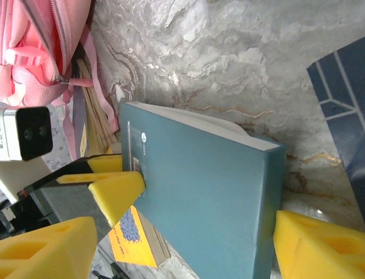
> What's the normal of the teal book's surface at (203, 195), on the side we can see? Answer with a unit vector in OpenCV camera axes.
x=-0.82, y=0.16, z=-0.55
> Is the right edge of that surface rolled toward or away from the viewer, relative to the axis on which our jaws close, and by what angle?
toward by 56 degrees
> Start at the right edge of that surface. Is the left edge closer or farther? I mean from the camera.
farther
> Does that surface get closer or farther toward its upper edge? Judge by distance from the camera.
closer
